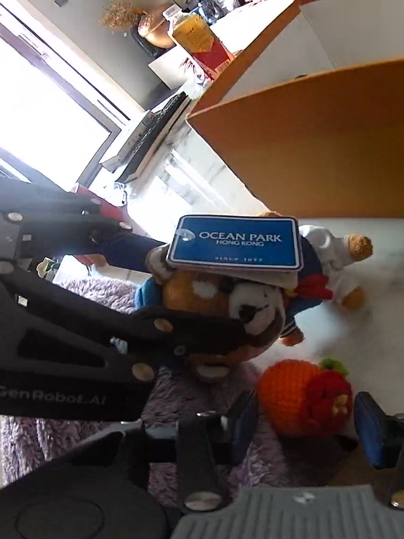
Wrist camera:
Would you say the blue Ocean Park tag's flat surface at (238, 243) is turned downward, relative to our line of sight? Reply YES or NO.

NO

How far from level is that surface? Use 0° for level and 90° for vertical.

37 degrees

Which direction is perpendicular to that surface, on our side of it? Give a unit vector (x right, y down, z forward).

(-0.08, -0.55, -0.83)

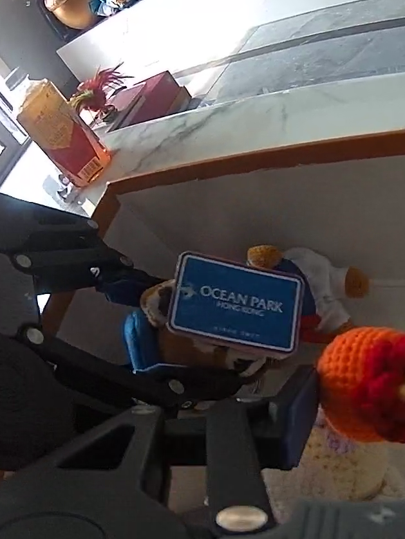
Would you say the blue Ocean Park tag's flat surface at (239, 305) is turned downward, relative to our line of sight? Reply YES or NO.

NO

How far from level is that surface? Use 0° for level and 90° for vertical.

44 degrees

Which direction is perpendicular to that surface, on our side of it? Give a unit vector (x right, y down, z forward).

(0.07, -0.30, -0.95)

